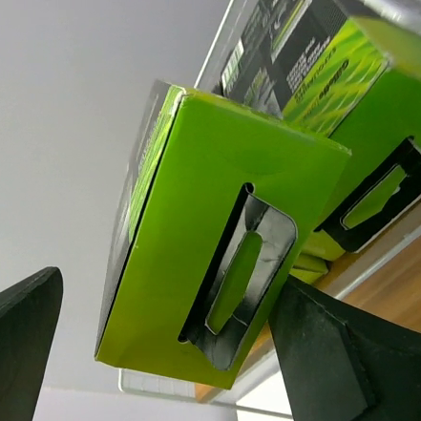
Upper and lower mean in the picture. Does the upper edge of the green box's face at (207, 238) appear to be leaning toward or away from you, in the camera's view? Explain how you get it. Normal (right, down, forward): [0.10, 0.31, -0.94]
Result: Toward.
